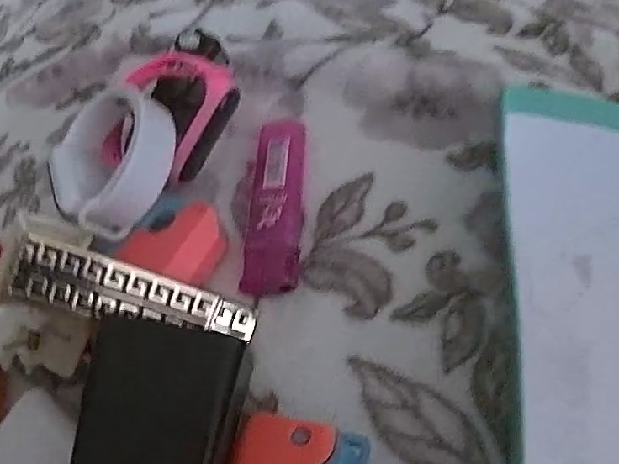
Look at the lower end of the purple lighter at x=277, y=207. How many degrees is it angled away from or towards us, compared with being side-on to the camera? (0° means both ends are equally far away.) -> Towards by 38°.
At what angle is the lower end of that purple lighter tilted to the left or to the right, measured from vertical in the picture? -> Left by 4°.
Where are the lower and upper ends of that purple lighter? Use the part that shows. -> x=270, y=296 and x=284, y=118
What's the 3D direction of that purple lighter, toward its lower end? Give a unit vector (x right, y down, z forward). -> (-0.03, 0.83, -0.56)
